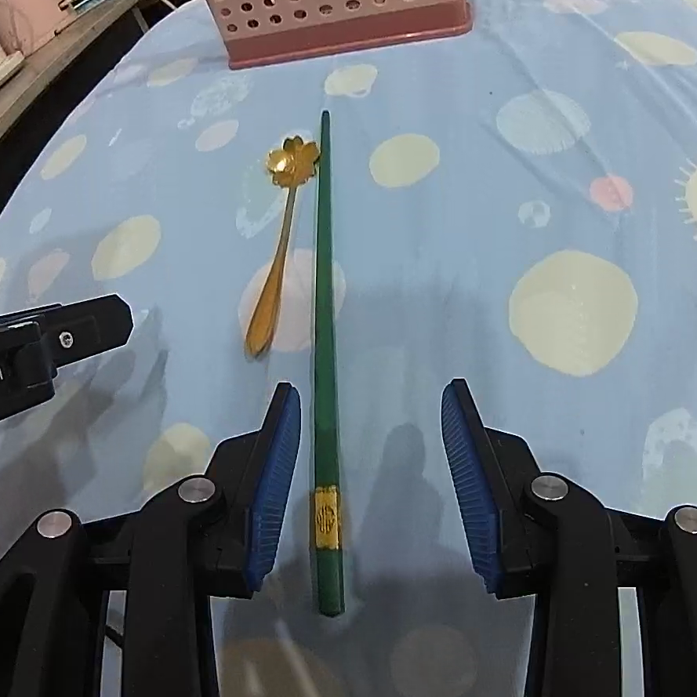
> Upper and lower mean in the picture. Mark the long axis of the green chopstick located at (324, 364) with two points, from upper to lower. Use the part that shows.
(325, 110) and (332, 615)
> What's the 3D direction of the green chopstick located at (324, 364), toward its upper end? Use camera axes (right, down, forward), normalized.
x=-0.04, y=-0.86, z=0.51
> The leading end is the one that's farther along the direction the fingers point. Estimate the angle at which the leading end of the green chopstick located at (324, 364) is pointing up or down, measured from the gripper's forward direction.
36 degrees up.
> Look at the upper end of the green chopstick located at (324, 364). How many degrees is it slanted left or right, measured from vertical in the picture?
1 degree left.
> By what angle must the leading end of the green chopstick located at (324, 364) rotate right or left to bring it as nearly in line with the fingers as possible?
Turn it 4 degrees right.
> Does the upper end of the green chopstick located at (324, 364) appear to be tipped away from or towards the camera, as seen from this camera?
Away from the camera.
